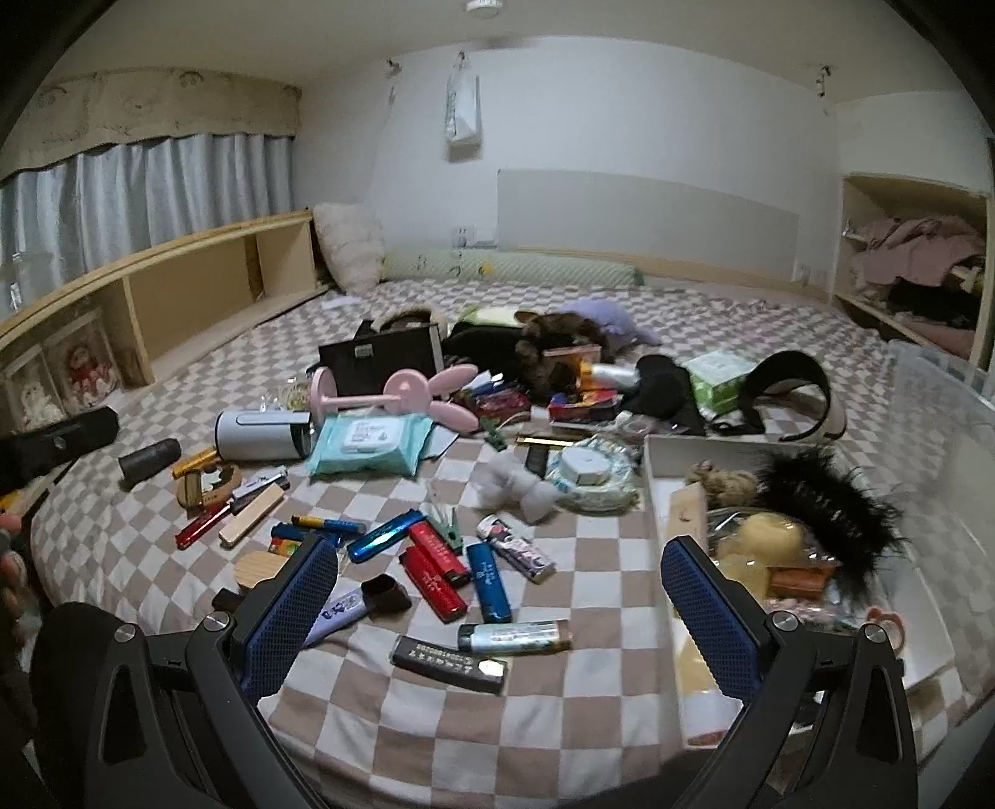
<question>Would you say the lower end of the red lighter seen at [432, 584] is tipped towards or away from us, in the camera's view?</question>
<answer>Towards.</answer>
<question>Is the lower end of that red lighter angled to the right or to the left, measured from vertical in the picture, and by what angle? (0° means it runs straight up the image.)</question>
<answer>36 degrees right.</answer>
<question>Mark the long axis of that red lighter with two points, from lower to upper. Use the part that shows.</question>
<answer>[458, 619] and [406, 548]</answer>
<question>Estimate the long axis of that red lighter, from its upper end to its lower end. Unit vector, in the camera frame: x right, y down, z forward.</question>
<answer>x=0.58, y=0.36, z=-0.73</answer>
